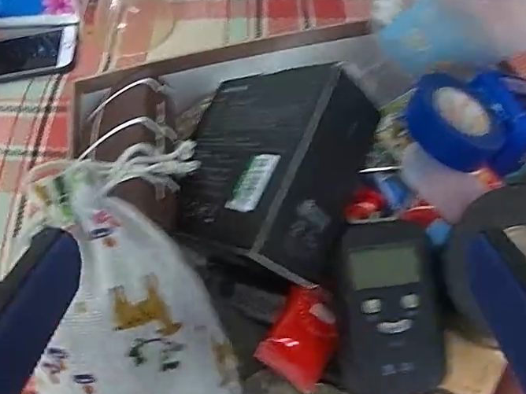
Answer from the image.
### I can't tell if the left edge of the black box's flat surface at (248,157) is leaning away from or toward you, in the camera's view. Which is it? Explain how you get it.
Normal (right, down, forward): (-0.63, -0.46, -0.62)
Result: away from me

